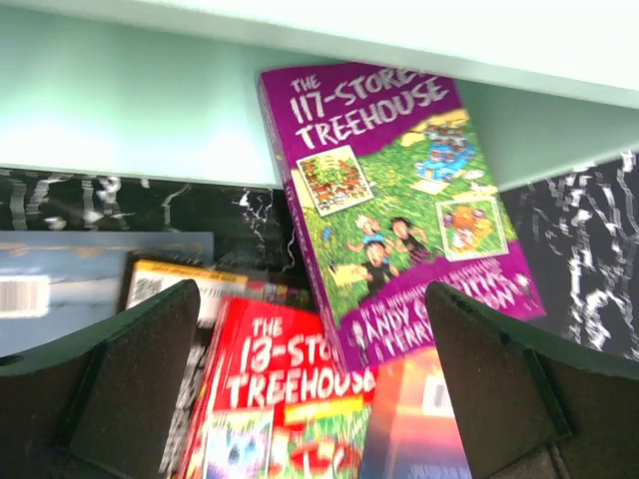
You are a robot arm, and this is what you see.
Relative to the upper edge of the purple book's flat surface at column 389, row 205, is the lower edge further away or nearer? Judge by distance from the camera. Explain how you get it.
Normal (right, down, forward): x=0.08, y=-0.21, z=-0.97
Result: nearer
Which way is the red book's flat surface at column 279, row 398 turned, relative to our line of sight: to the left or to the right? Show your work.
Normal (right, down, forward): x=0.50, y=-0.03, z=-0.86
Result: to the right
